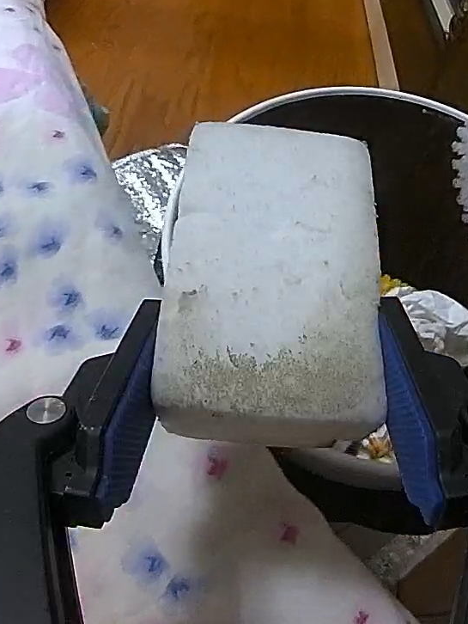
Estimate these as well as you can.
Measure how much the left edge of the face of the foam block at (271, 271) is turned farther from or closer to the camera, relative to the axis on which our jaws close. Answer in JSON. {"direction": "closer", "degrees": 4}
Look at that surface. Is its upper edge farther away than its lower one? yes
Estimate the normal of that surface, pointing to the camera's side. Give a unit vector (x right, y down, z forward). x=0.04, y=-0.45, z=-0.89
